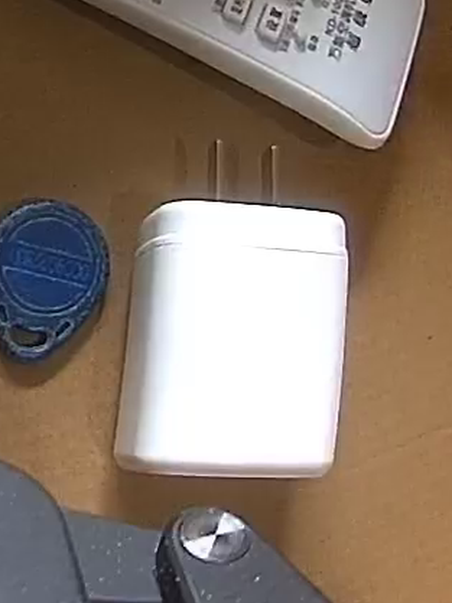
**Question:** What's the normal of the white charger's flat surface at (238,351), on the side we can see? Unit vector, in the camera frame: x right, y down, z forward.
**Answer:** [0.34, -0.17, -0.93]

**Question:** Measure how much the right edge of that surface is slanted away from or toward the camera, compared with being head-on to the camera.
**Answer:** 21° away from the camera

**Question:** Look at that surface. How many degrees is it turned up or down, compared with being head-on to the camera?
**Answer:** 7° up

